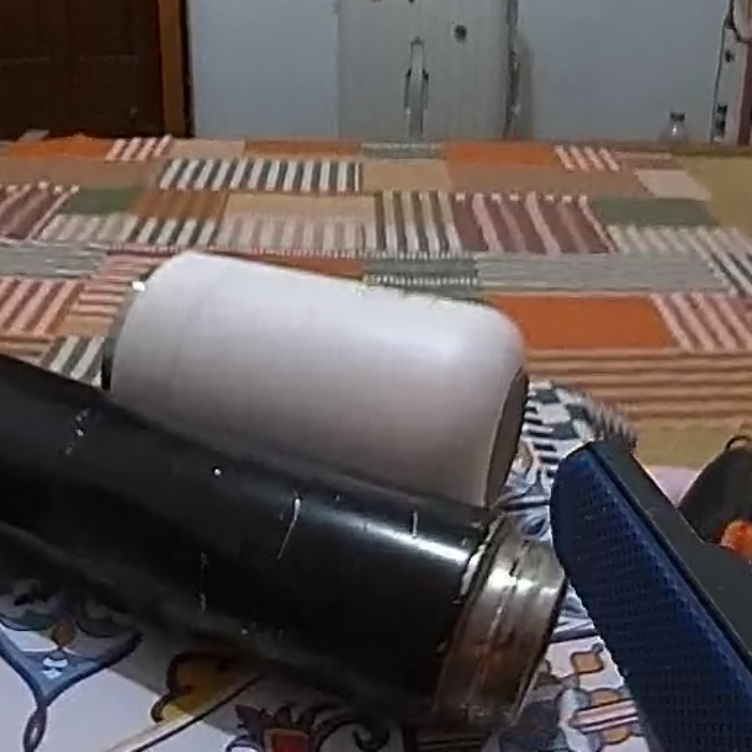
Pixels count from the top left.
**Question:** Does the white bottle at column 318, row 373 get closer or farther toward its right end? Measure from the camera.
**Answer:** closer

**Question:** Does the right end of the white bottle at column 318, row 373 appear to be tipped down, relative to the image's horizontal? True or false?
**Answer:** true

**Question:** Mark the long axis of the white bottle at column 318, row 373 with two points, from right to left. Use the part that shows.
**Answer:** column 520, row 418 and column 116, row 323

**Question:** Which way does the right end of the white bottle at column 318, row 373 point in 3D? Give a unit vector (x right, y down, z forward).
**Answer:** (0.94, 0.22, -0.27)

